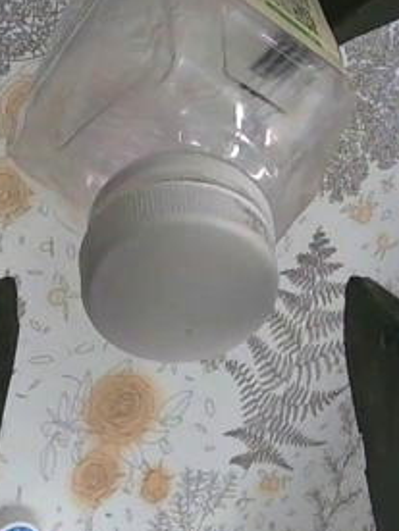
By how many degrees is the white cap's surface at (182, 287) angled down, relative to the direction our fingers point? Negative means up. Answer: -19
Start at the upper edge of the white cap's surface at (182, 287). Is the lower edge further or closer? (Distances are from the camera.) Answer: further
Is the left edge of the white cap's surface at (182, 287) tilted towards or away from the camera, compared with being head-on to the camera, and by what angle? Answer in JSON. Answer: {"direction": "towards", "degrees": 7}
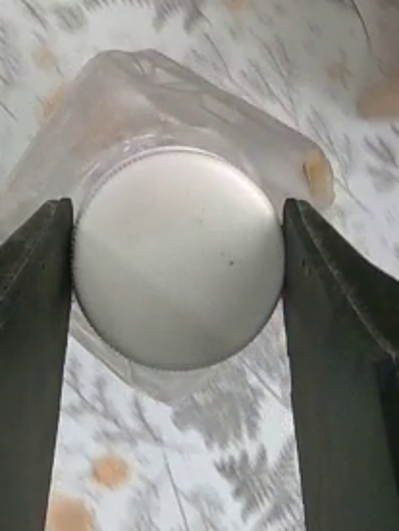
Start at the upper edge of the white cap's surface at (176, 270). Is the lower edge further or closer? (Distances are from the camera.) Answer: further
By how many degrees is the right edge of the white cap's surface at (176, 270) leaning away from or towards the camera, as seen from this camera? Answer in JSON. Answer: {"direction": "none", "degrees": 0}
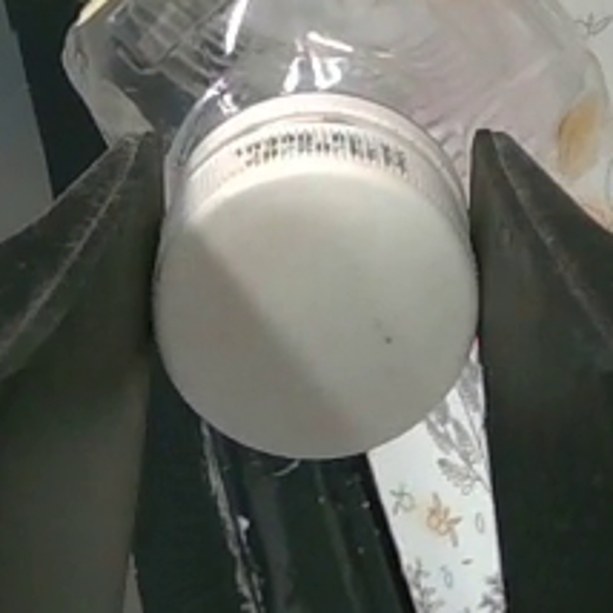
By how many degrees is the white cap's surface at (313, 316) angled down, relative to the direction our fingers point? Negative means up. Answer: -34
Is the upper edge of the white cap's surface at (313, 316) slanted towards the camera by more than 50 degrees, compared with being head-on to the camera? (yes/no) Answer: no
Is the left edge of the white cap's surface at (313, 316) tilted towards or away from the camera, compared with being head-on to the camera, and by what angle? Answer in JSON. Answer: {"direction": "towards", "degrees": 2}
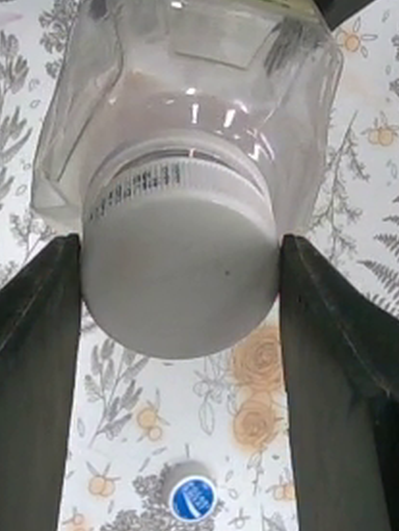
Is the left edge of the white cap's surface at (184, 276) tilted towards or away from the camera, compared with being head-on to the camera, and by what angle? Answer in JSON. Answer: {"direction": "towards", "degrees": 4}
